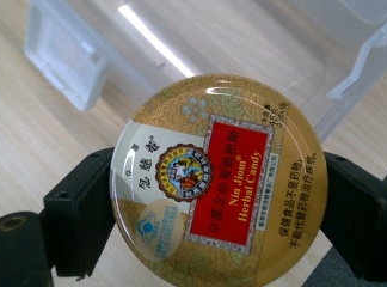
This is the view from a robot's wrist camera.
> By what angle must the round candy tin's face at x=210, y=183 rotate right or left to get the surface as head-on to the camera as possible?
Turn it 4 degrees left
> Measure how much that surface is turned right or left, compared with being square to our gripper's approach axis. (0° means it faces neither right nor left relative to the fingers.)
1 degree left
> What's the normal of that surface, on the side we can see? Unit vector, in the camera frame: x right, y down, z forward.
x=0.01, y=-0.06, z=-1.00
